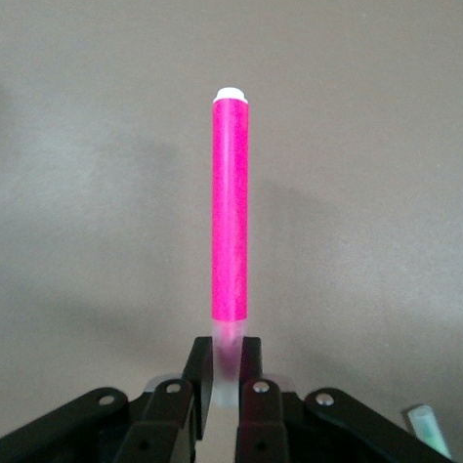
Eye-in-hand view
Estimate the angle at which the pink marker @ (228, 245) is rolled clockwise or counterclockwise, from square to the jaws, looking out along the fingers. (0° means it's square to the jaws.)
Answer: 2 degrees CW.
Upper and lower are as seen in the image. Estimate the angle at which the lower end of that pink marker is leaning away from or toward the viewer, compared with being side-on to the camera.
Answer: 5 degrees away.
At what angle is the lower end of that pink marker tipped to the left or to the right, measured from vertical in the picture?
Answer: 0 degrees.
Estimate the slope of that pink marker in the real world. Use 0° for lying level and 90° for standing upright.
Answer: 7 degrees.
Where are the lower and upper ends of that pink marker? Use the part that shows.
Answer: (227, 405) and (230, 88)
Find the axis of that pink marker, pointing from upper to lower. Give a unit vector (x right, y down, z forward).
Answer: (-0.01, 1.00, 0.04)
